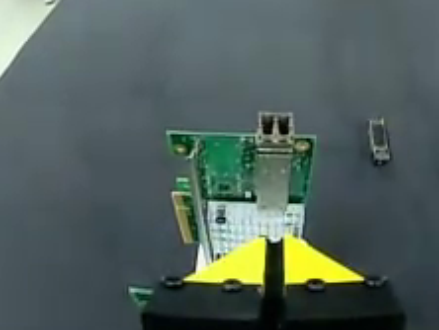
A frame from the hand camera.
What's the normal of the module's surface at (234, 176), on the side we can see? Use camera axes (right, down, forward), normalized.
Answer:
[-0.38, 0.55, -0.74]
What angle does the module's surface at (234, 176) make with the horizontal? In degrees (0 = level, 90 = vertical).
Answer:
76 deg
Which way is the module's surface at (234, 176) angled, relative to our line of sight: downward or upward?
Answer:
Down
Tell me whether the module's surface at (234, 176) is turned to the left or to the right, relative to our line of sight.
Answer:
Left
